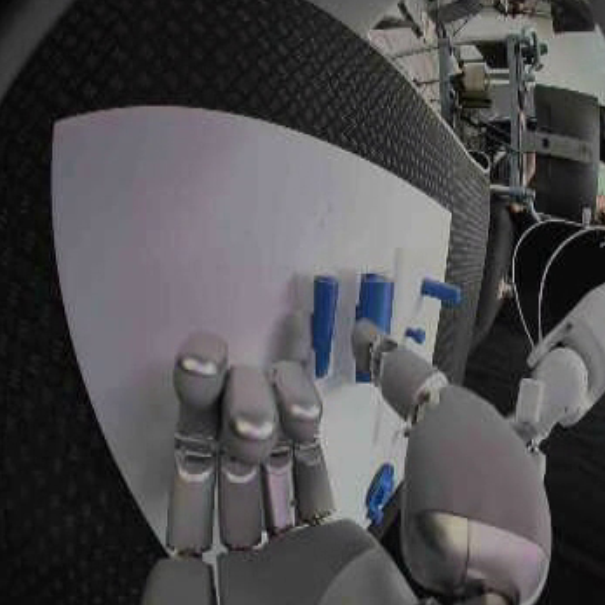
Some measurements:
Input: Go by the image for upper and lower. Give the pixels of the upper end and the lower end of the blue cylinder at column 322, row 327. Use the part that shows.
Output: column 324, row 276 and column 320, row 377
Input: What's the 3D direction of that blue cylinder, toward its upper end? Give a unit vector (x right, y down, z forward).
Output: [0.01, -0.95, -0.32]
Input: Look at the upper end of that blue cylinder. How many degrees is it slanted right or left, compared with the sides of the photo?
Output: 2 deg right
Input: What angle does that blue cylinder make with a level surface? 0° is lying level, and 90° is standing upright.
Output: 7 deg
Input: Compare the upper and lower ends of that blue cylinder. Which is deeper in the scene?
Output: The lower end
